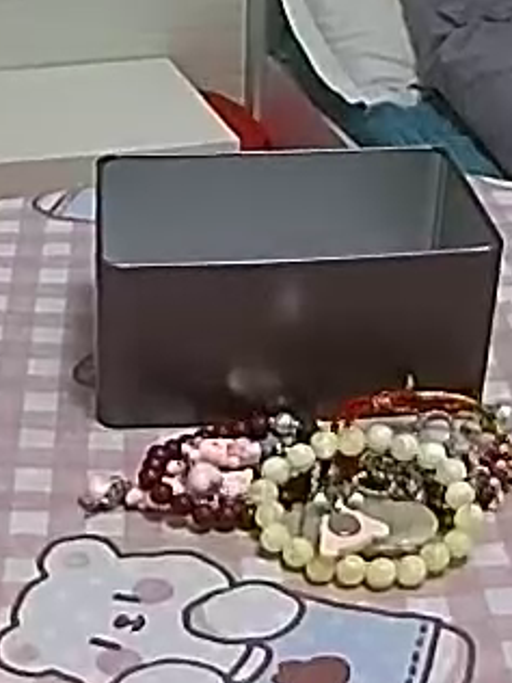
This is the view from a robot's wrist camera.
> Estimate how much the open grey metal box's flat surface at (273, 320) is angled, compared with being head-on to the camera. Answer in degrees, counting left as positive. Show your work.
Normal (right, down, forward): (0.11, 0.50, -0.86)
Result: -8
